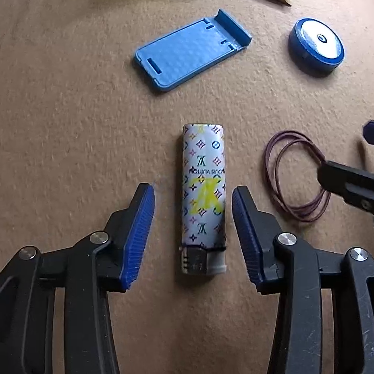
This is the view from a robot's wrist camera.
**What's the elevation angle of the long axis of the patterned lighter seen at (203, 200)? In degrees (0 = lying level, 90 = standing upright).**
2 degrees

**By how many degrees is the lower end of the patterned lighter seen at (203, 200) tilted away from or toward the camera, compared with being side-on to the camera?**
toward the camera by 2 degrees

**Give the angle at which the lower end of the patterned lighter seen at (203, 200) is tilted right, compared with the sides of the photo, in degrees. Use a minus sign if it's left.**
0

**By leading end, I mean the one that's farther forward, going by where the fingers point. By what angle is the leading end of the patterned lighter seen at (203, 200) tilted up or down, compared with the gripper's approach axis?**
up by 56 degrees

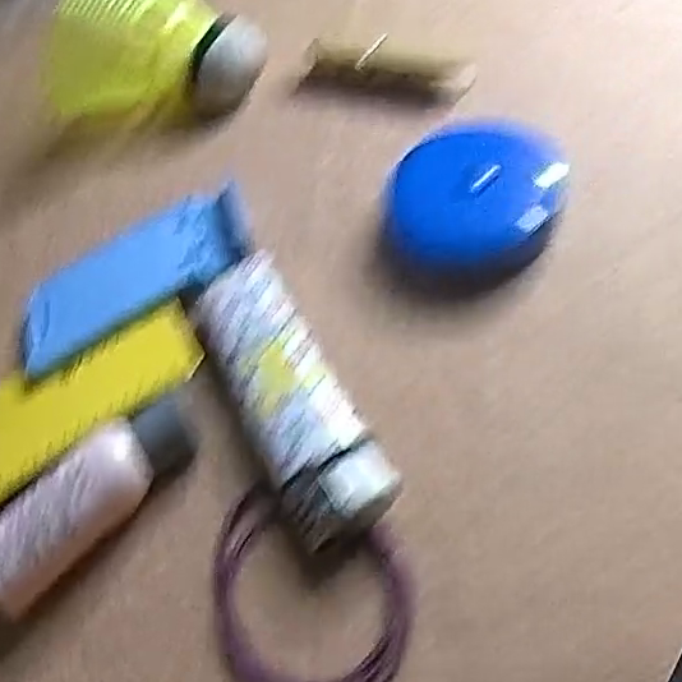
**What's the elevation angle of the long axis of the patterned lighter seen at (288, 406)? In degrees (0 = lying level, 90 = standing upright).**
1 degree

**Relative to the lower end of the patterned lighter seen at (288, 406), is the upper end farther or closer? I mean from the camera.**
farther

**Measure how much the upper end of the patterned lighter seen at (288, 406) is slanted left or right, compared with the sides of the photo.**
left by 27 degrees

